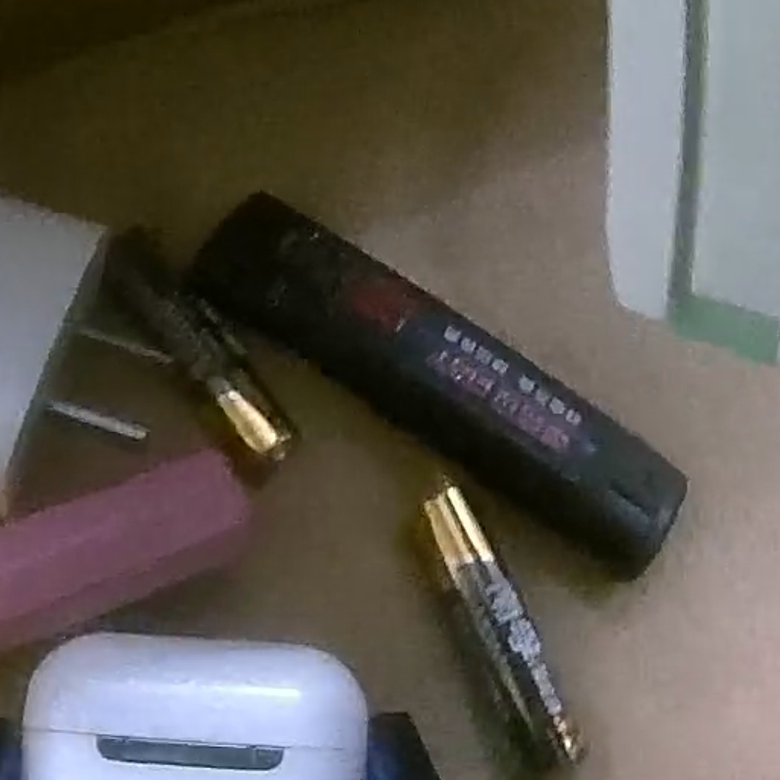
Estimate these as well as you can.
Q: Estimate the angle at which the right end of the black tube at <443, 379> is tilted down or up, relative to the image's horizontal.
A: 34 deg down
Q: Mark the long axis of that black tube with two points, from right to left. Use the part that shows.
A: <667, 541> and <210, 229>
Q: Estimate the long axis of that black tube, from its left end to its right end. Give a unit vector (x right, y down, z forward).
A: [0.83, 0.56, -0.03]
